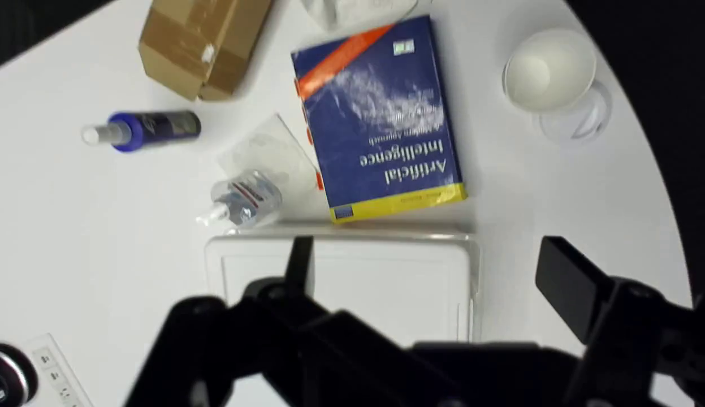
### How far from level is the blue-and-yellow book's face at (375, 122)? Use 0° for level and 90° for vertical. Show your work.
Normal (right, down, forward): (-0.17, 0.15, -0.97)
Up: (-0.17, 0.21, -0.96)
Result: 3°.

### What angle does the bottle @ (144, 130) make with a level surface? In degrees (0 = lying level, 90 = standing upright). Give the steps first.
Ends: right (200, 123); left (82, 137)
Axis, left to right (right, down, forward): (0.31, -0.25, 0.92)
Up: (-0.17, 0.21, -0.96)
Result: 81°.

